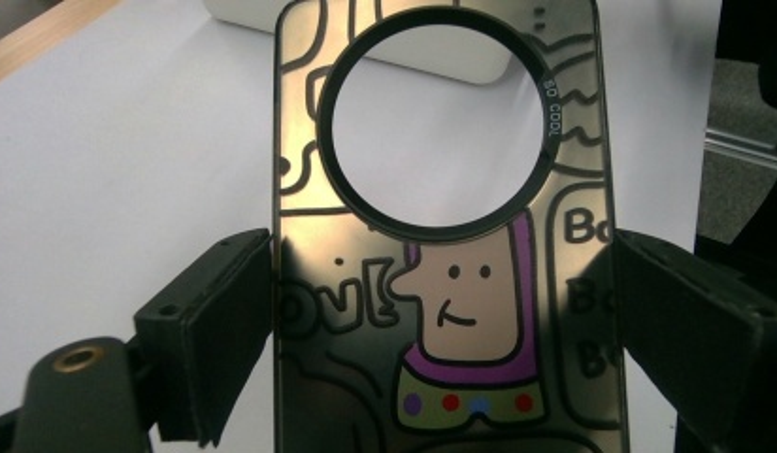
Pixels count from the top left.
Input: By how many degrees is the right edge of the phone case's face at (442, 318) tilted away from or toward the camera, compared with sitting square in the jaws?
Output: 4° toward the camera
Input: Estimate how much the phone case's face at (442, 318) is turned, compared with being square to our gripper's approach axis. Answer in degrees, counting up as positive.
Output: 24
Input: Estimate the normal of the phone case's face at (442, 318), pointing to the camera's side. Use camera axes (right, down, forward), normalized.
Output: [-0.08, -0.09, -0.99]
